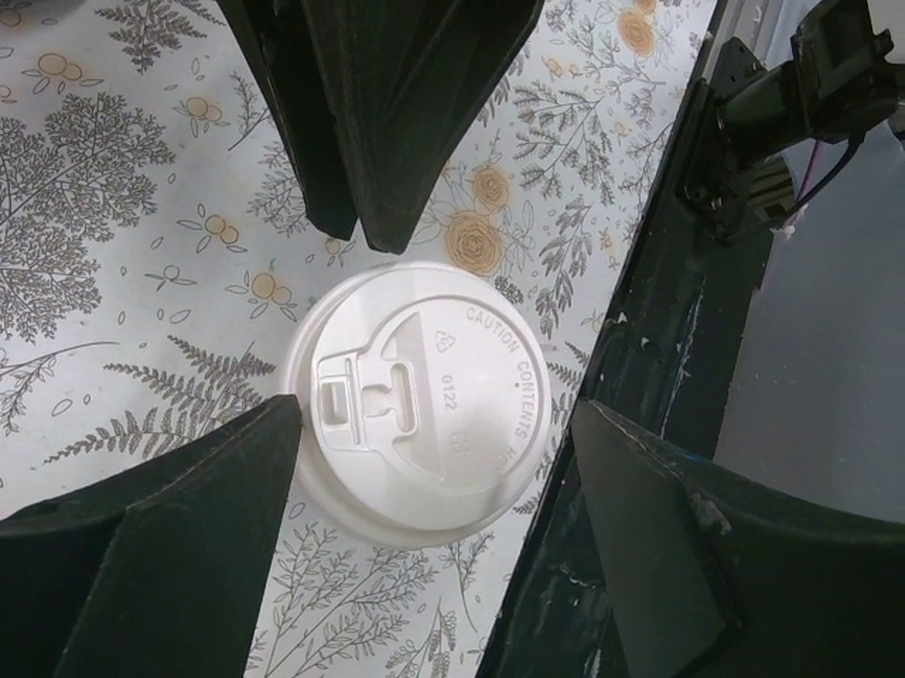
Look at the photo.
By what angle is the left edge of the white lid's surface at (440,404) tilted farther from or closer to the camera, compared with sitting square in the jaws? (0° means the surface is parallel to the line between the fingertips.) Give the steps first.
Normal (right, down, forward): [0.47, -0.27, -0.84]
Line between the fingertips: [1.00, 0.00, 0.02]
Result: closer to the camera by 27°
